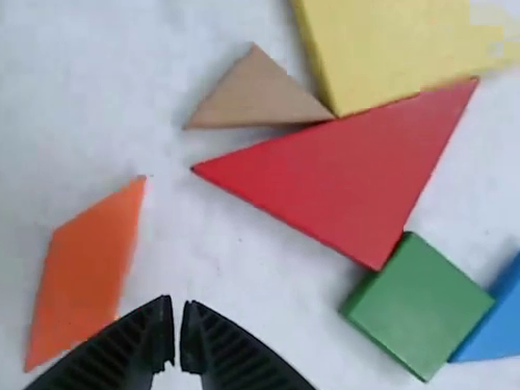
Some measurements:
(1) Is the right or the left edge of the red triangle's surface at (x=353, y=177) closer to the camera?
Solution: left
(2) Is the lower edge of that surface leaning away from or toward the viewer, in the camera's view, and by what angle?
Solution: toward by 2 deg
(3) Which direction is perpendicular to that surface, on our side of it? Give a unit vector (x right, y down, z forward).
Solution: [0.18, 0.00, -0.98]
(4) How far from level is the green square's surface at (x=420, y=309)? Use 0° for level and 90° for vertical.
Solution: 3 deg
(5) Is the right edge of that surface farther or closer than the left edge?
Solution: farther
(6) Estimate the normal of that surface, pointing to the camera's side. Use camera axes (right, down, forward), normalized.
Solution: [0.19, -0.04, -0.98]
